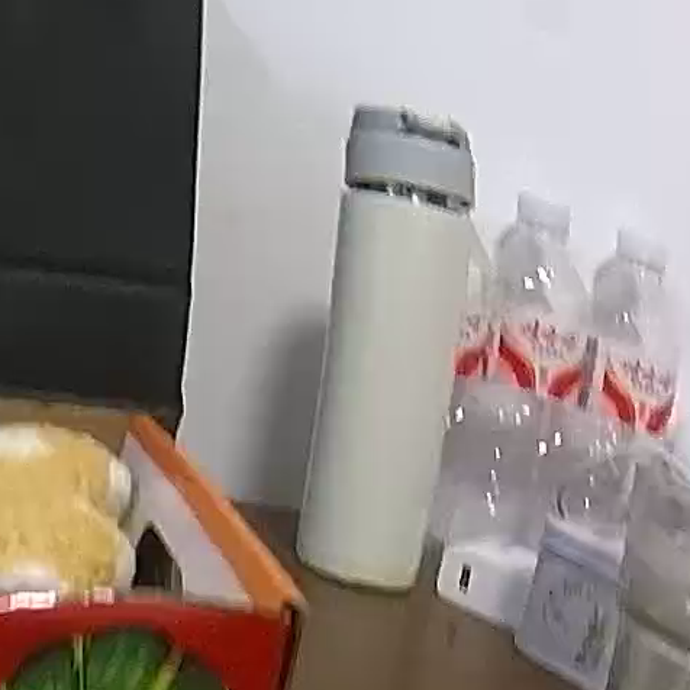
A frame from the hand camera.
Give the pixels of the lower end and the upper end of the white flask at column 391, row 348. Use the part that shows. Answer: column 352, row 587 and column 413, row 111
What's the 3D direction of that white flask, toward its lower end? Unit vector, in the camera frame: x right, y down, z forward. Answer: x=-0.17, y=0.99, z=0.03
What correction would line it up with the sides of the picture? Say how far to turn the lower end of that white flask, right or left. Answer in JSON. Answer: {"turn": "right", "degrees": 7}
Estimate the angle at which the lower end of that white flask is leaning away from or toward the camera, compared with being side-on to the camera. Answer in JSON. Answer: {"direction": "away", "degrees": 1}
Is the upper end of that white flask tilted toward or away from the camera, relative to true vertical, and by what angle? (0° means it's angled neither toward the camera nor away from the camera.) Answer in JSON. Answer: {"direction": "away", "degrees": 2}
